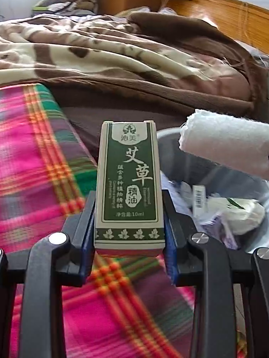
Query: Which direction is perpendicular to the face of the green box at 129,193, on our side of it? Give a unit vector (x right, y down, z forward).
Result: (0.03, -0.44, -0.90)
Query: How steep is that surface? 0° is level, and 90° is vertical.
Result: 16 degrees
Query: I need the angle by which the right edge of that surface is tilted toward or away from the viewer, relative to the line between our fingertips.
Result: toward by 1 degree
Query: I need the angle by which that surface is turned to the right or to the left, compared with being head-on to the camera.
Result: right by 1 degree
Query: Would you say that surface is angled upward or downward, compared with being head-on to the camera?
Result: up
